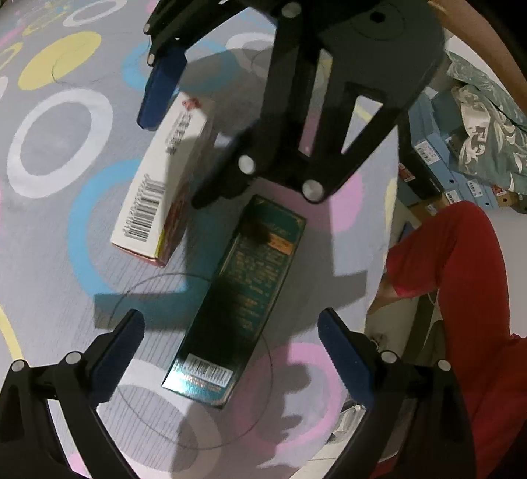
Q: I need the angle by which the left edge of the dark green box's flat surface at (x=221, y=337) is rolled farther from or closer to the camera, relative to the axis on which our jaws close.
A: closer to the camera by 7 degrees
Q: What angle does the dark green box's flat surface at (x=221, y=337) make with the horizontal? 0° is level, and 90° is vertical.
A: 4 degrees
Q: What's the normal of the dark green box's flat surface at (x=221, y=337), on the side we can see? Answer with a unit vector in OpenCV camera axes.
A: [0.27, -0.12, -0.96]
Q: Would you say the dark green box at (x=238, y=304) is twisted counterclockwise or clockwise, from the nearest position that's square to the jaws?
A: clockwise
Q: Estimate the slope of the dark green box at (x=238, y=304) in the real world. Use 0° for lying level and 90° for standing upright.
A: 2 degrees
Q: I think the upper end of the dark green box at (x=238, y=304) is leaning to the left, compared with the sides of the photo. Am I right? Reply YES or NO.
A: NO
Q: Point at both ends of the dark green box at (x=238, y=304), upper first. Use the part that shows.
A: (x=280, y=204) and (x=193, y=401)
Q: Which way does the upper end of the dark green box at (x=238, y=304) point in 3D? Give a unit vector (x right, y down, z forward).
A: [0.37, -0.89, 0.26]
